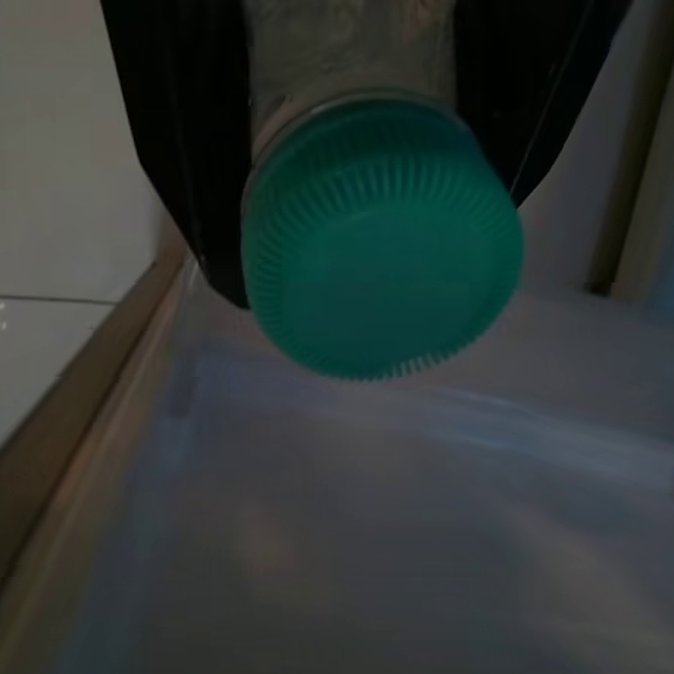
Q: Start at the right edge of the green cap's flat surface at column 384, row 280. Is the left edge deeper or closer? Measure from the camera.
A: closer
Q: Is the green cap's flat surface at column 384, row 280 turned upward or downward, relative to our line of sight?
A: downward
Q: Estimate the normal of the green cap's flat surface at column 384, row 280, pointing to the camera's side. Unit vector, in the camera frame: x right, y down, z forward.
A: x=0.14, y=0.59, z=-0.80
